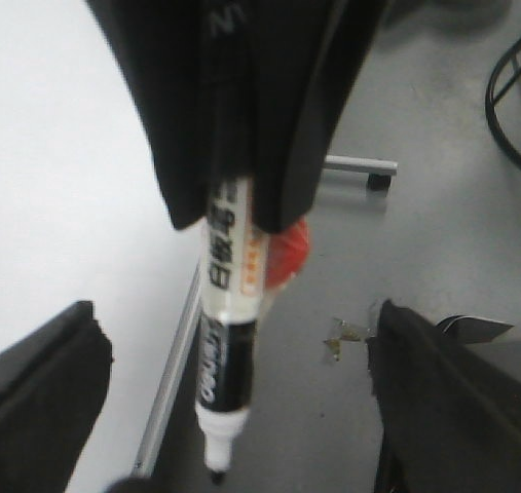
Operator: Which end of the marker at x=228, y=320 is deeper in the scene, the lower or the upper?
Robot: the lower end
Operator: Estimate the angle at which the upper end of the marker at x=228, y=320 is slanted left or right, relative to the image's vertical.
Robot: right by 3°
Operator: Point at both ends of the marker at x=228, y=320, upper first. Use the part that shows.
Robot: x=235, y=177 and x=221, y=483
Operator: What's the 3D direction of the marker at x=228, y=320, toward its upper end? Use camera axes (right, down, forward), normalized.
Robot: x=0.07, y=-0.88, z=-0.46
